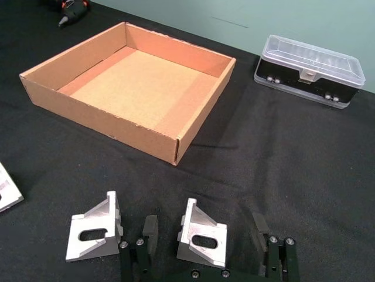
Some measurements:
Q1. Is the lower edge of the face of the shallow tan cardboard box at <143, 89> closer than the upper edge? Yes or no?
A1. Yes

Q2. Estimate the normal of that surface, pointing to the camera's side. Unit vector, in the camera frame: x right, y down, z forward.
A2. [0.14, -0.67, -0.73]

